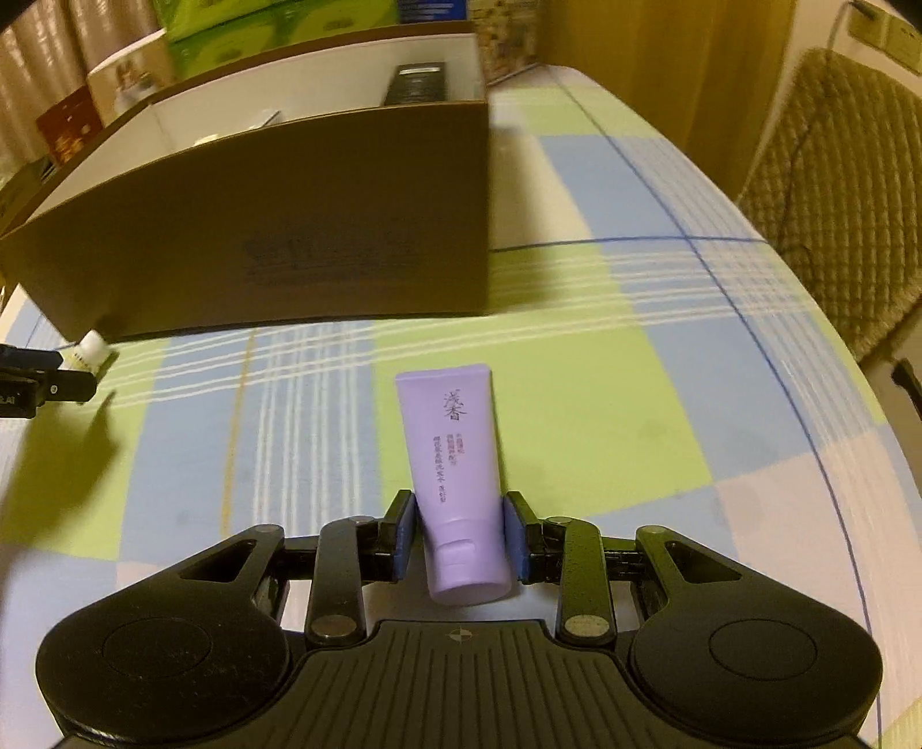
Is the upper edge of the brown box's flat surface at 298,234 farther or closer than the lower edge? closer
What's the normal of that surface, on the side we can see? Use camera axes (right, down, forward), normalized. (-0.01, 0.83, -0.56)
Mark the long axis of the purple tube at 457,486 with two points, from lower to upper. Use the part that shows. 471,604 and 443,368
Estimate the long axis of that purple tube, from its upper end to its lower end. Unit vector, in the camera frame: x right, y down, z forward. (0.11, 0.82, -0.56)
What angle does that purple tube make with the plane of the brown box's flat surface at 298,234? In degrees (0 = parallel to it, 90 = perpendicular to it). 83 degrees
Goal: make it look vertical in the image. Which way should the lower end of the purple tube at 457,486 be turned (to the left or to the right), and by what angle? turn it to the left by 7 degrees
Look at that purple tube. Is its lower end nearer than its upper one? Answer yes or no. yes
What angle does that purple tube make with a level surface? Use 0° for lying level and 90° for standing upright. 1 degree
